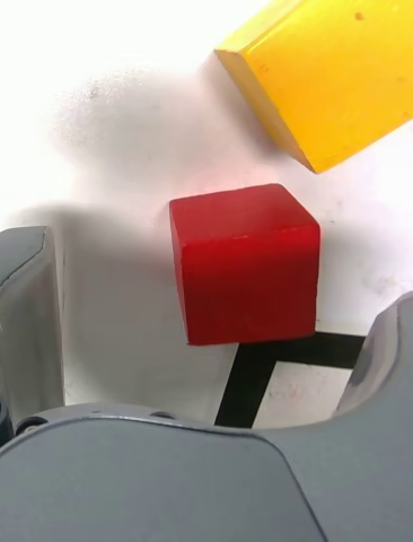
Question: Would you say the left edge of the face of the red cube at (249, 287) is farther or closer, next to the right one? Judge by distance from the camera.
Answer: closer

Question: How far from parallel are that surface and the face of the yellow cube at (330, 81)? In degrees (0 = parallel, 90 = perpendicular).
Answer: 2°

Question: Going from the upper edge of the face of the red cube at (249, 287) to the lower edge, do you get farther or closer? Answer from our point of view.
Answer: farther

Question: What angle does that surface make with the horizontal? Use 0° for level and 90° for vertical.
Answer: 1°

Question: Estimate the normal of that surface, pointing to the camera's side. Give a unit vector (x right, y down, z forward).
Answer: (0.16, 0.45, -0.88)

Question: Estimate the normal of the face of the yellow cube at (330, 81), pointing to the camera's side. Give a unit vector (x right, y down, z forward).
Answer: (0.13, 0.46, -0.88)

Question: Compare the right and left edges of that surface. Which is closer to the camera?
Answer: left

